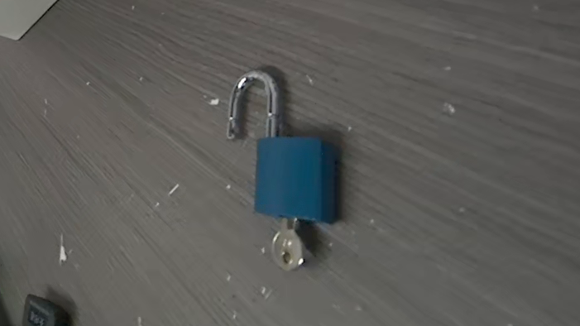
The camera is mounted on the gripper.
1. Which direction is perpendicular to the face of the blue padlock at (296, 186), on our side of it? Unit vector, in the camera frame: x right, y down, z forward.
(-0.63, -0.15, -0.76)
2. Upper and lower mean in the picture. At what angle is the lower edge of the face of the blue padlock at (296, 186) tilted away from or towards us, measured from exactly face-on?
10 degrees towards.
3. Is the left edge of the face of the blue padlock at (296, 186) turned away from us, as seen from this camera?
Yes.
